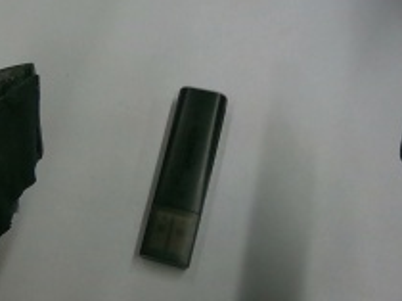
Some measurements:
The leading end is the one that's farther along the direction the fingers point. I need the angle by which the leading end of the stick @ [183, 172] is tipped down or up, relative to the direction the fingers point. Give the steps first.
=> Ends: upper [201, 88]; lower [164, 265]
Axis, lower to upper (right, down, forward): [0.18, -0.92, 0.36]
Fingers: [-0.04, -0.47, 0.88]
Result: 41° up
